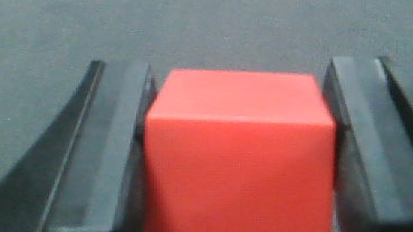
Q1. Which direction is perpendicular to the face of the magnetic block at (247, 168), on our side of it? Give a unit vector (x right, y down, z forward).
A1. x=-0.03, y=0.40, z=-0.92

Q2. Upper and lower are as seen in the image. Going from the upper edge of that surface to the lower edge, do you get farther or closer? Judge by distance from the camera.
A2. Farther

